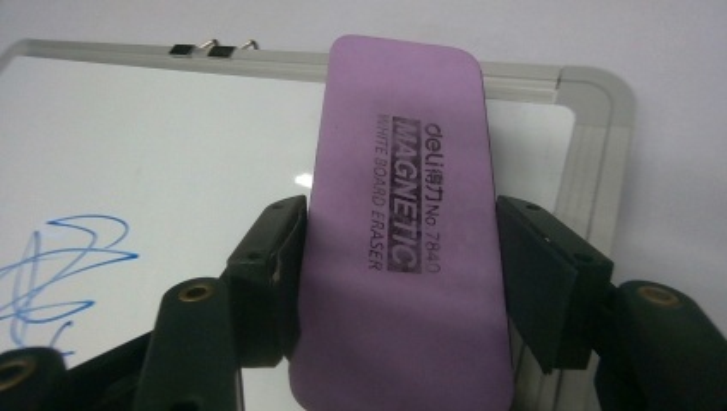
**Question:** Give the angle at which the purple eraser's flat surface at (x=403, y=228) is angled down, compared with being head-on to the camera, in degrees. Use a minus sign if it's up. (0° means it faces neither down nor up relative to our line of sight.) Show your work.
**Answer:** Normal (right, down, forward): x=0.06, y=-0.31, z=-0.95
Result: -15

